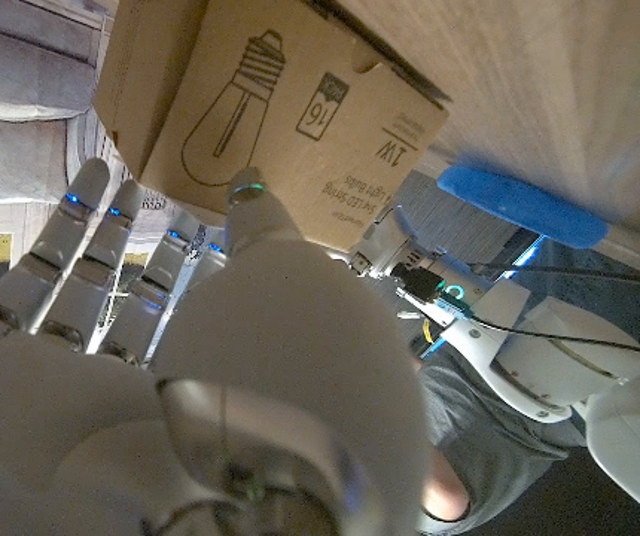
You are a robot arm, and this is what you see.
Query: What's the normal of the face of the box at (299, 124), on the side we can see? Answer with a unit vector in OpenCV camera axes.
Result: (0.58, 0.59, -0.56)
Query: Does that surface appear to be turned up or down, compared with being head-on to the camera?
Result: down
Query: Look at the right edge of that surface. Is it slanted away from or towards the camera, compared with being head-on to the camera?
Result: away
